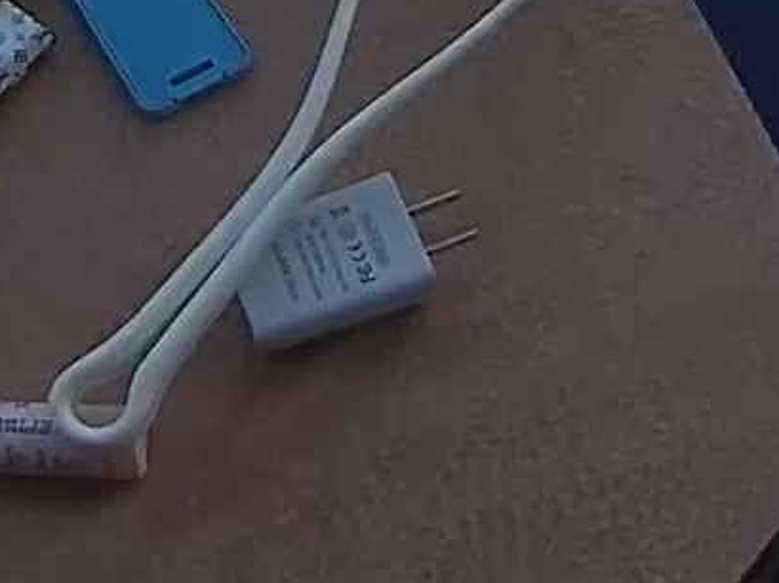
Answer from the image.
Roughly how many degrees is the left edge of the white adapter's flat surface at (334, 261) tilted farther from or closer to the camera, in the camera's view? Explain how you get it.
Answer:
Normal (right, down, forward): [0.08, -0.23, -0.97]
Result: 2° closer to the camera.
